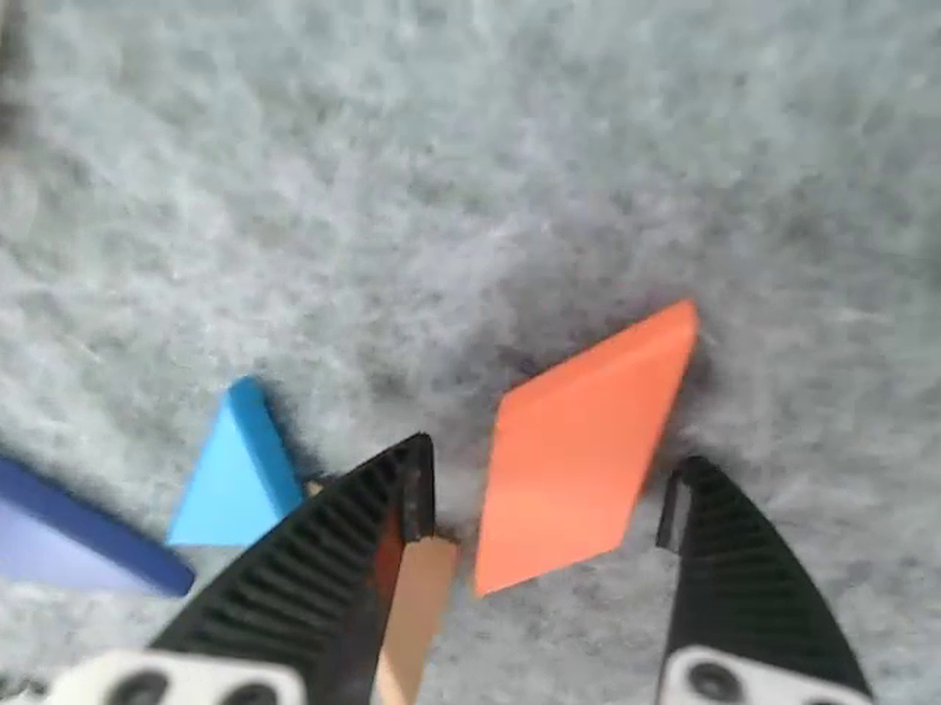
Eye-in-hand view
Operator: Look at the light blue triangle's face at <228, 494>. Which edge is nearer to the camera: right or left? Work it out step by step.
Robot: Normal (right, down, forward): [-0.14, 0.52, -0.85]
Result: The right edge.
